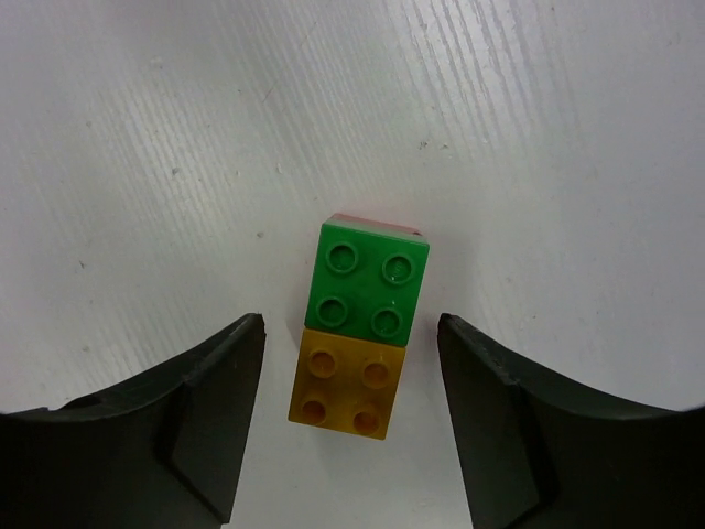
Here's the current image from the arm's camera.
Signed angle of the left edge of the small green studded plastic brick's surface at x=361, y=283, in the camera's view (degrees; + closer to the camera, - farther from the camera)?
1
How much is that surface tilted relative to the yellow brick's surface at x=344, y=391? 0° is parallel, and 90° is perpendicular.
11°
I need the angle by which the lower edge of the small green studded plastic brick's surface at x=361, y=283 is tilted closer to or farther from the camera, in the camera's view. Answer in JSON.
{"direction": "farther", "degrees": 9}
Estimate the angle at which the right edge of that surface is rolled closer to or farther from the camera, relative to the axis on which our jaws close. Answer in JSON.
{"direction": "none", "degrees": 0}
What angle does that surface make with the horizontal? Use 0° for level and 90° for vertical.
5°
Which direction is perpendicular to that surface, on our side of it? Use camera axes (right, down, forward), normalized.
[-0.01, 0.11, -0.99]
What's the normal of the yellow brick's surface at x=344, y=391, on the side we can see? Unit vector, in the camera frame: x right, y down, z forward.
[-0.10, 0.28, -0.95]
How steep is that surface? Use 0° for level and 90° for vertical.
6°
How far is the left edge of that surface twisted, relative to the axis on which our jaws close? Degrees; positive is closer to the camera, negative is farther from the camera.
-5
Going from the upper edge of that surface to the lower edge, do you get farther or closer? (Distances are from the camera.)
farther
